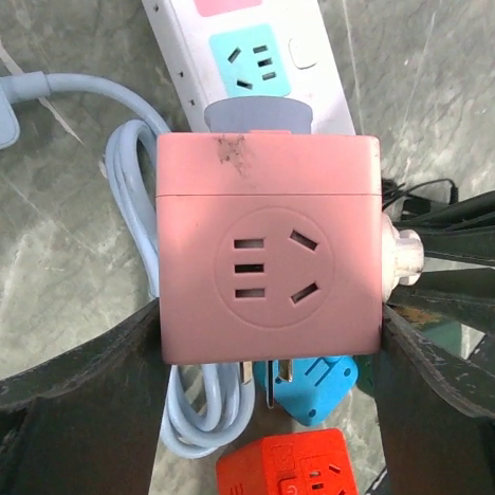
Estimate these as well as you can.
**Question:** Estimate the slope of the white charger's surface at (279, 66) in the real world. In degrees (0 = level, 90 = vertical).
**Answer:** 3 degrees

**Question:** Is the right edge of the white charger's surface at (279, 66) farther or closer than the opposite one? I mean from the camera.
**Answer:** farther

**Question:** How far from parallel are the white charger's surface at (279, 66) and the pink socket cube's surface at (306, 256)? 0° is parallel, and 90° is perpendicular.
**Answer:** 25 degrees

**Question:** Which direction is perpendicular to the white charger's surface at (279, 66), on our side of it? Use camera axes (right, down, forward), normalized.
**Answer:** x=0.40, y=0.14, z=-0.90

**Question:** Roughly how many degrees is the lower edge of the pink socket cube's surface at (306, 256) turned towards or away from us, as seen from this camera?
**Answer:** 4 degrees away from us

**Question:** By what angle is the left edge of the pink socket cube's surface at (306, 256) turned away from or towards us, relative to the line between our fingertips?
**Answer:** 5 degrees towards us

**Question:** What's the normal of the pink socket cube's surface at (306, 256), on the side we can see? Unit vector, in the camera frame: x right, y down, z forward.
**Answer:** x=-0.01, y=0.04, z=-1.00

